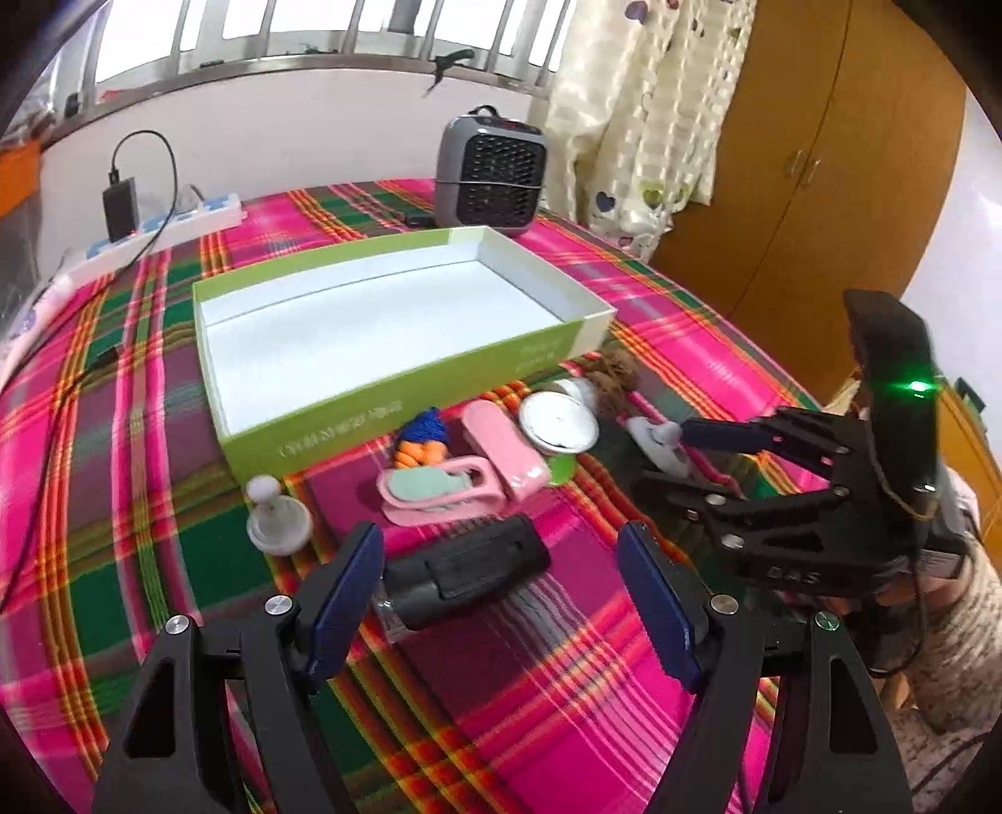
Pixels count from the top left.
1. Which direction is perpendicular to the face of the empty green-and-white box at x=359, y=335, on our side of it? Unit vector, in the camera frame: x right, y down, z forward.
(0.23, -0.69, -0.69)
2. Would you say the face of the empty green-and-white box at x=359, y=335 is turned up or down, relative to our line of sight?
up
